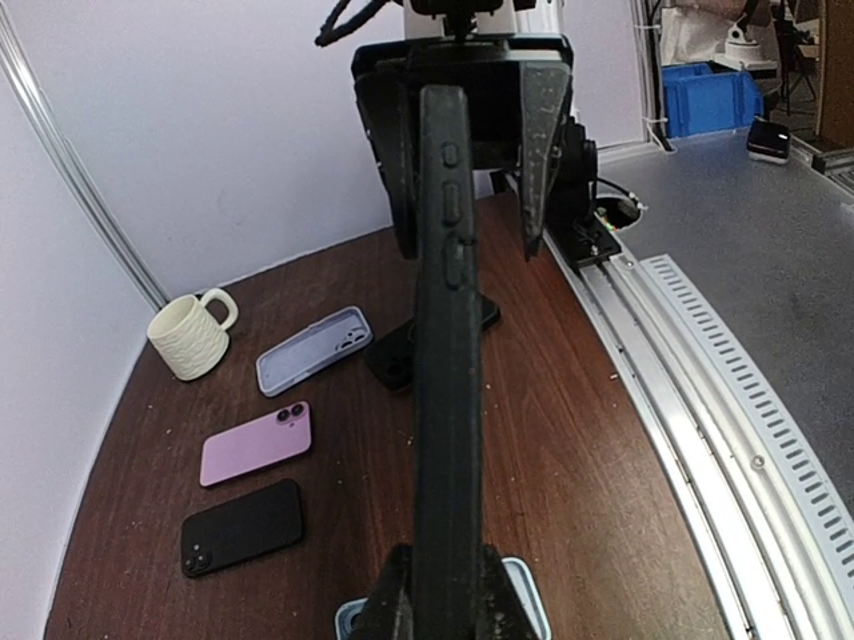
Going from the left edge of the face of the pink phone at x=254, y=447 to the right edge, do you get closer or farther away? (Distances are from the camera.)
Closer

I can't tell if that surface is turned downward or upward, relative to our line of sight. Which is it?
Upward

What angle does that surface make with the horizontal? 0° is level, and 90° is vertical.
0 deg

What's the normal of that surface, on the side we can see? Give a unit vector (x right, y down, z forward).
[-0.29, -0.71, -0.64]

